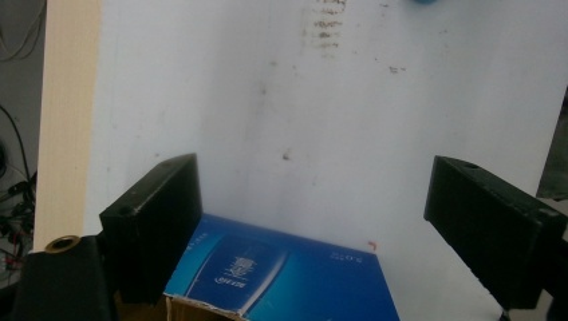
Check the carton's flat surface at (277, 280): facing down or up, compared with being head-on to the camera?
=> up
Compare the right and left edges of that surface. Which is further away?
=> the right edge
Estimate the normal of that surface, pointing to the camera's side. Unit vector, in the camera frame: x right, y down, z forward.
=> x=0.19, y=-0.98, z=-0.11
